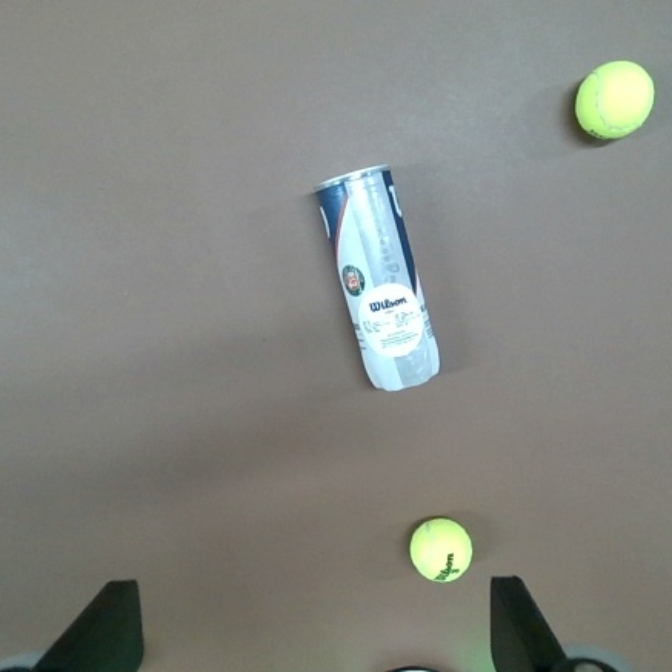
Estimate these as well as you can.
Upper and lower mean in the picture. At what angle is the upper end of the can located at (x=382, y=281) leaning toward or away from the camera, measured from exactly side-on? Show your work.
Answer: Ends: upper (x=351, y=172); lower (x=412, y=386)
Axis, lower to upper (right, down, forward): (-0.29, -0.94, -0.16)
Result: 6 degrees toward.
